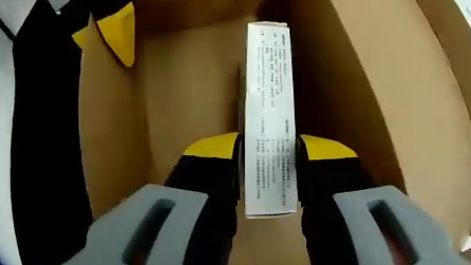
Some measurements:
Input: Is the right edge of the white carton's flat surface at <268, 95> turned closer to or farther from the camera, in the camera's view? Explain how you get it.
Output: Normal (right, down, forward): [0.08, -0.11, -0.99]
Result: Farther
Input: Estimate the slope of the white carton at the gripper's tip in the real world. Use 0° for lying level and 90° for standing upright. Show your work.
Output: Ends: upper <269, 22>; lower <269, 217>
Axis, lower to upper (right, down, forward): [0.05, -0.99, 0.16]
Up: [-0.05, -0.11, -0.99]
Result: 3 degrees
